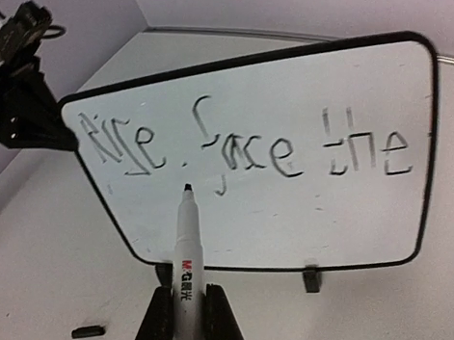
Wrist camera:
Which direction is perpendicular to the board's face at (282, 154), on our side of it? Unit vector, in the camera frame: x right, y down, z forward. (-0.23, 0.60, -0.76)
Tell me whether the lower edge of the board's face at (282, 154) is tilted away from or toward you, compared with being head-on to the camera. Away
